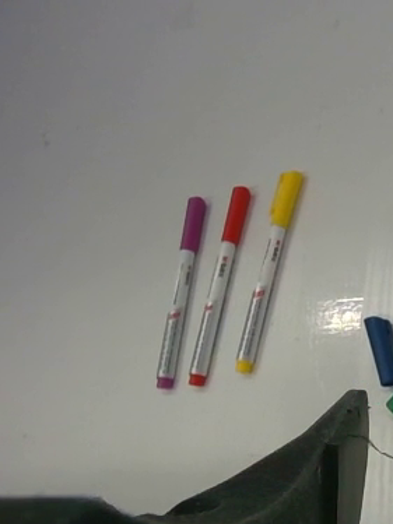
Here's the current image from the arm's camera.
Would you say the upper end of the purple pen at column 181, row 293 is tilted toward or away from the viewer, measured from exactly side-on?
Away from the viewer

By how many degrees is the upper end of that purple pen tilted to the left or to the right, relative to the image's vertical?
To the right by 11 degrees

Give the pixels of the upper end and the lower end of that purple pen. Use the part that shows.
column 200, row 197 and column 163, row 389

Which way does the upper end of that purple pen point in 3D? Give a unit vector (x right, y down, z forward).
(0.19, -0.93, 0.31)

